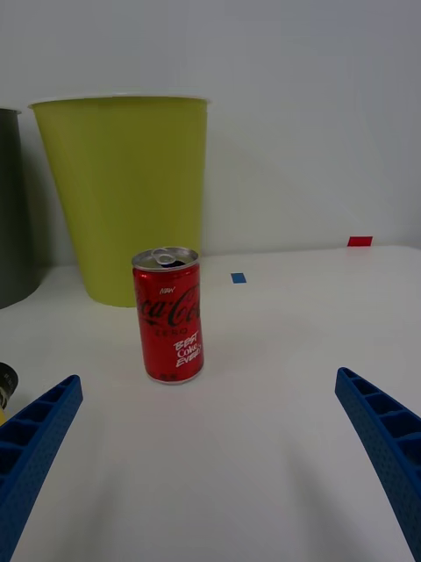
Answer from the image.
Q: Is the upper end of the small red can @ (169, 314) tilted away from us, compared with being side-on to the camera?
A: no
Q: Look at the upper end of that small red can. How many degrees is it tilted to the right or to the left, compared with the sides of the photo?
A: 5 degrees to the left
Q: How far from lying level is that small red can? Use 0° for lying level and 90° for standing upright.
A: 90 degrees
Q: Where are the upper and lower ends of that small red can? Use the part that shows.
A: (164, 247) and (174, 383)
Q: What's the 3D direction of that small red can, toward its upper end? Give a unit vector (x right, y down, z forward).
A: (-0.02, -0.92, -0.39)
